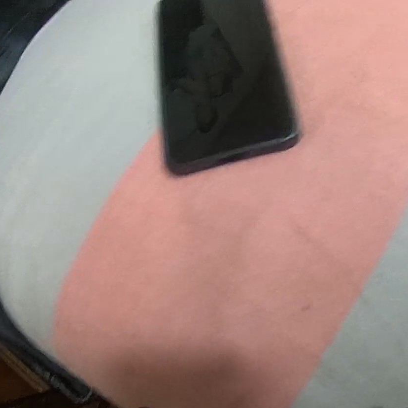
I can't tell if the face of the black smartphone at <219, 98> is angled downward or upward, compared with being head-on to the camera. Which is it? Up
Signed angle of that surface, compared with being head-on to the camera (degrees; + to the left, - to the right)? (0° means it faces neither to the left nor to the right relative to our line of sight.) 19
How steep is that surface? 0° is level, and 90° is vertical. 0°
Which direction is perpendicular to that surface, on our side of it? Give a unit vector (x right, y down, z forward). x=-0.32, y=-0.24, z=-0.92
